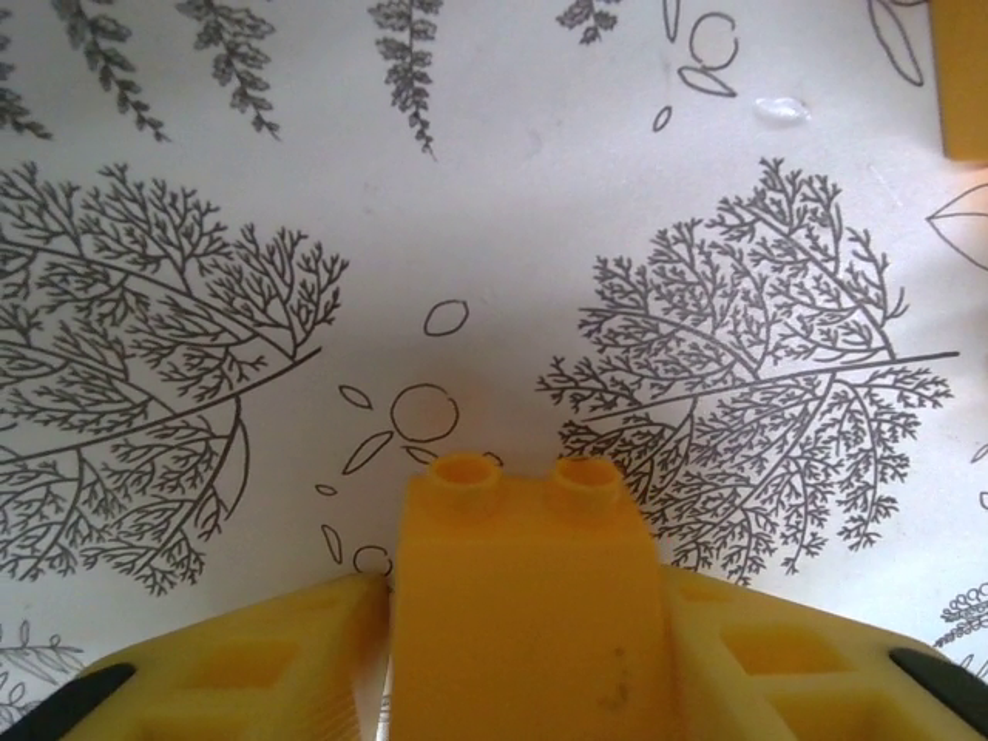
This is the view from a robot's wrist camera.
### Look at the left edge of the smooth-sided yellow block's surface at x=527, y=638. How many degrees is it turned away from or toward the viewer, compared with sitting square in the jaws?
5° toward the viewer

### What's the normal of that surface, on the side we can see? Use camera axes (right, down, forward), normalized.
[0.06, -0.08, -0.99]

